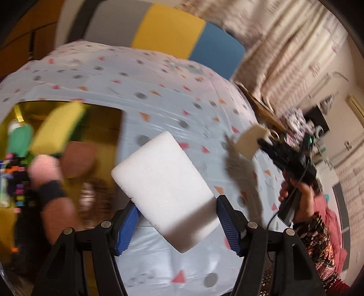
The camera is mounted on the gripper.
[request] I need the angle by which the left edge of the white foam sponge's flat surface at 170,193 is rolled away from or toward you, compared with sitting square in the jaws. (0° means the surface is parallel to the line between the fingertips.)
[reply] 15° toward.
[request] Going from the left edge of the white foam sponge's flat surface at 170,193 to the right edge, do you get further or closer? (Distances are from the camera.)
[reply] Further.
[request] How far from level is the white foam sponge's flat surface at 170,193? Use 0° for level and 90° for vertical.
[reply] 30°.
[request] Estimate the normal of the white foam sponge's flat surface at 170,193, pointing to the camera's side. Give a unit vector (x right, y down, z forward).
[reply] (0.29, -0.17, -0.94)
